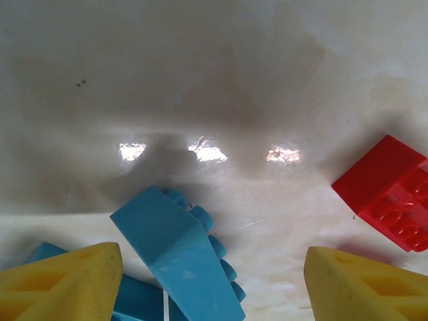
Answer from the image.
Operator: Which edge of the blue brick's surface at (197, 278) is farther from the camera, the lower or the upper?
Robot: lower
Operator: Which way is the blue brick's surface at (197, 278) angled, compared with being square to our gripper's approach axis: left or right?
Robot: right
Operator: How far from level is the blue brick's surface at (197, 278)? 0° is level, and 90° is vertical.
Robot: 28°
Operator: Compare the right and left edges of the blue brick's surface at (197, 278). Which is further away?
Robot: right
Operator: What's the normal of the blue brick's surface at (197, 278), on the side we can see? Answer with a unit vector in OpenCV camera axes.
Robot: [0.60, 0.31, -0.74]
